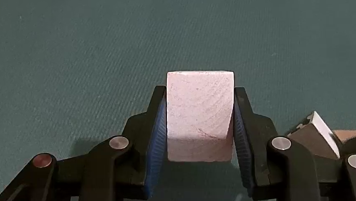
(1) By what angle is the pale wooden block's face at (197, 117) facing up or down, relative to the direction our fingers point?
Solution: Up by 22 degrees
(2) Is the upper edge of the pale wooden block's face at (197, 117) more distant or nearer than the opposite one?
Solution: Nearer
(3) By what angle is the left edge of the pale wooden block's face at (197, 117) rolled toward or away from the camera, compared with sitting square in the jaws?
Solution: Away from the camera by 5 degrees
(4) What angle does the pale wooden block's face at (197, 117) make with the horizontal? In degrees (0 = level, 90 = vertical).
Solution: 36 degrees
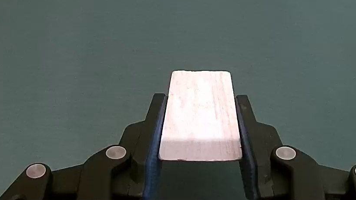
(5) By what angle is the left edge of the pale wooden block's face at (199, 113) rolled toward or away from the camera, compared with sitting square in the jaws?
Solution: Away from the camera by 3 degrees
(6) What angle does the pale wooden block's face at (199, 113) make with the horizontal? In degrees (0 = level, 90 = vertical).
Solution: 27 degrees
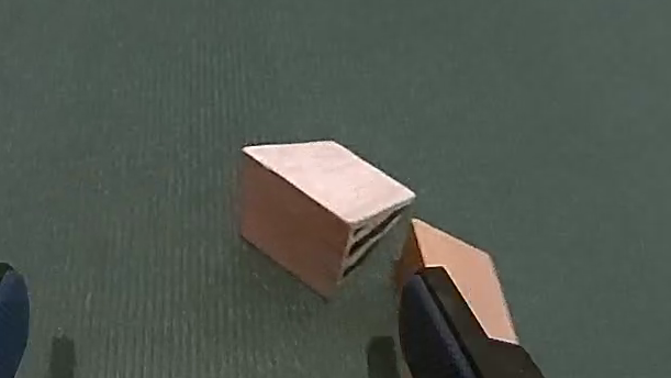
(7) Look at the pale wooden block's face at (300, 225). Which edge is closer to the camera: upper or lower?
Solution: The upper edge
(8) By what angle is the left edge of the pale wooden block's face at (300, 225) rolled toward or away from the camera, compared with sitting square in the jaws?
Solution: Away from the camera by 41 degrees
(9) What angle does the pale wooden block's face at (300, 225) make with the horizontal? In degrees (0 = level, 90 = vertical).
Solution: 89 degrees
